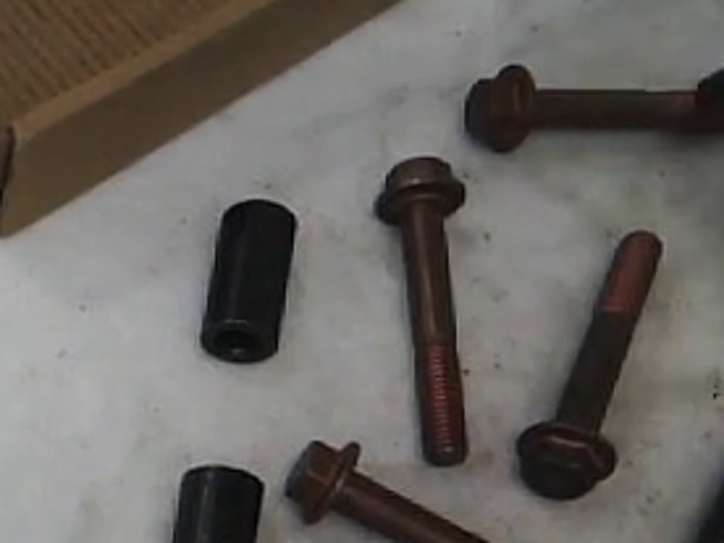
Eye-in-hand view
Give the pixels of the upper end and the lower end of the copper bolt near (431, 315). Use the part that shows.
(413, 159) and (450, 466)
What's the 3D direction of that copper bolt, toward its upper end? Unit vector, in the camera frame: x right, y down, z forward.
[-0.11, -0.85, 0.52]
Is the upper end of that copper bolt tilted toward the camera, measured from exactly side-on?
No.
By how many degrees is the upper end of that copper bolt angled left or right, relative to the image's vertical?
Left by 7 deg.
